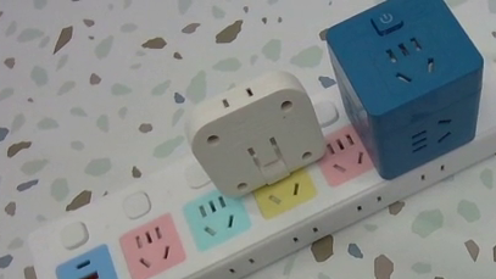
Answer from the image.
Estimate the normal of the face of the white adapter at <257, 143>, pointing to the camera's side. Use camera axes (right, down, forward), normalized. x=0.26, y=0.59, z=-0.77
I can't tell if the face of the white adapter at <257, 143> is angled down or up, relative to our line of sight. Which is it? down
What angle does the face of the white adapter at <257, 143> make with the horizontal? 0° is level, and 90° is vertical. 79°
